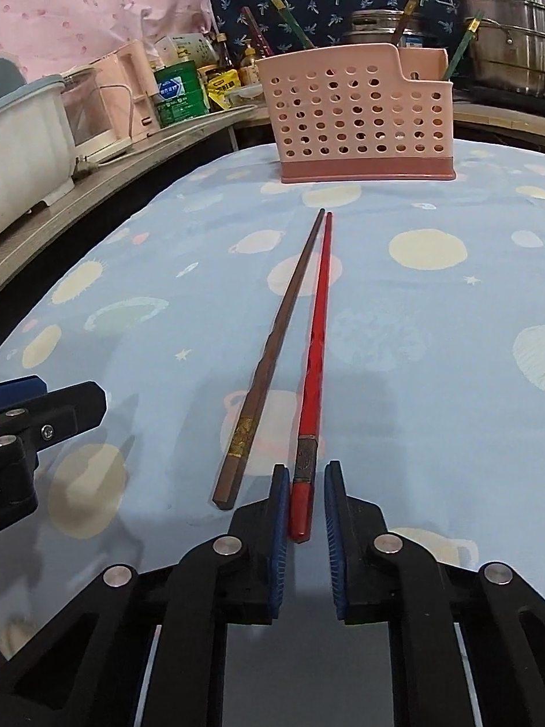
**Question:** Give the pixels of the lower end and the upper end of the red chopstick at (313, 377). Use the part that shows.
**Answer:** (296, 543) and (329, 212)

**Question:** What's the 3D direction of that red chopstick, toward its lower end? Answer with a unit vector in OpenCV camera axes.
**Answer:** (-0.15, 0.74, -0.65)

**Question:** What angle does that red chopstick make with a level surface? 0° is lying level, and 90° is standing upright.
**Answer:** 0°

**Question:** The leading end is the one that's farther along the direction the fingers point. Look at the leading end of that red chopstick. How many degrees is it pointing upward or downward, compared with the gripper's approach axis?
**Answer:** upward by 37°

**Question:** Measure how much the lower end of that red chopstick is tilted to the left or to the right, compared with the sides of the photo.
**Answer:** to the left by 6°

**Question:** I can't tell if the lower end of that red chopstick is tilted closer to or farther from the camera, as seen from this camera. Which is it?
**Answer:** closer to the camera

